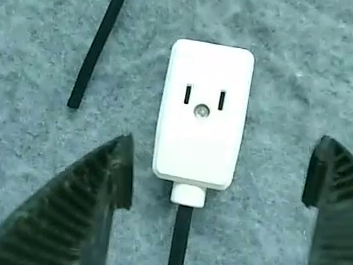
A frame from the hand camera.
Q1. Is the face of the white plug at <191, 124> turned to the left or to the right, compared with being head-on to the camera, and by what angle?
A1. To the left by 5 degrees.

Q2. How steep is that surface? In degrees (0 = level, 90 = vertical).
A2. 2 degrees.

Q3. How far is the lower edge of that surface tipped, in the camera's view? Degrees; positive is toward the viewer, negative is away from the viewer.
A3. -1

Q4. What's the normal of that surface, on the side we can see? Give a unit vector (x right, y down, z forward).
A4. (-0.11, 0.03, -0.99)

